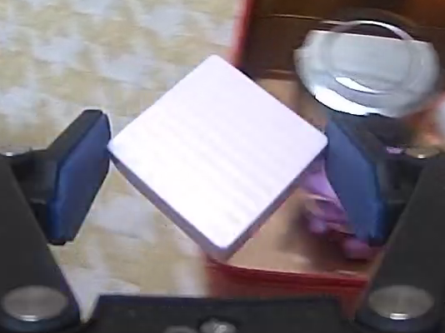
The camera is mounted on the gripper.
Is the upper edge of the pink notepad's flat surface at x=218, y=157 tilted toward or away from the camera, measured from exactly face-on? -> away
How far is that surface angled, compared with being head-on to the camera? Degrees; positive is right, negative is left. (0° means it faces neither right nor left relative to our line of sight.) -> -1
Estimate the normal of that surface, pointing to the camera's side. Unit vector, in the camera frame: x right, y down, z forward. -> (0.00, -0.41, -0.91)
